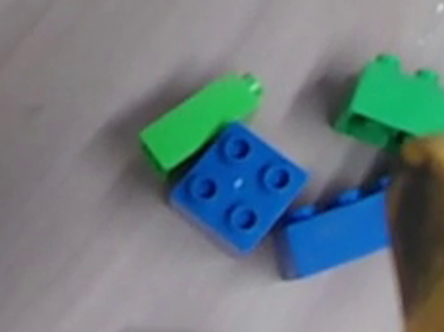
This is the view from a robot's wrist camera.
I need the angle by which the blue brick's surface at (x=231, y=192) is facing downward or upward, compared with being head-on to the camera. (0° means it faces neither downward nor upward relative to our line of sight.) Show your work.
Normal (right, down, forward): [0.06, -0.13, -0.99]
Result: 6 deg upward
